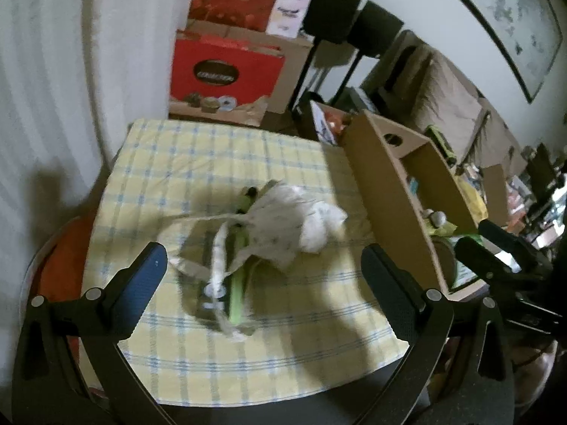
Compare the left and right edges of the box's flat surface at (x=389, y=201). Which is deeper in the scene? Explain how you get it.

Normal (right, down, forward): (-0.94, -0.07, -0.33)
Result: the left edge

